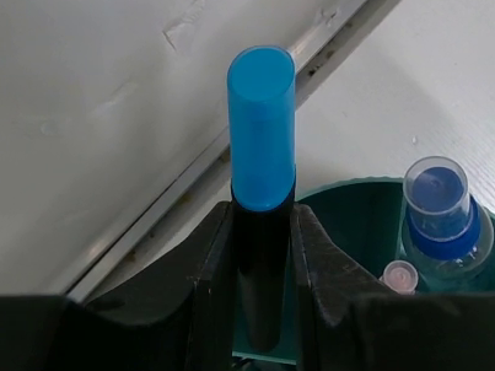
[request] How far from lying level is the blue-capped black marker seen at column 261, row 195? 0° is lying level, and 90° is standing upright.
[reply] 45°
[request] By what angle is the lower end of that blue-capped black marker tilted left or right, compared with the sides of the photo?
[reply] 0°
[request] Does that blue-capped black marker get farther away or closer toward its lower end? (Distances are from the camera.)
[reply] Farther away
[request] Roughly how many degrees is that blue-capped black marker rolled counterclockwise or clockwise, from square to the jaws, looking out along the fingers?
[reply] Clockwise by 2°
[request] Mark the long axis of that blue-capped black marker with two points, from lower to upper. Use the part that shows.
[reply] column 261, row 350 and column 262, row 47
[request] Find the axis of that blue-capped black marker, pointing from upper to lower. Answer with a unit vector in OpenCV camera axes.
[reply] x=0.02, y=0.71, z=0.70
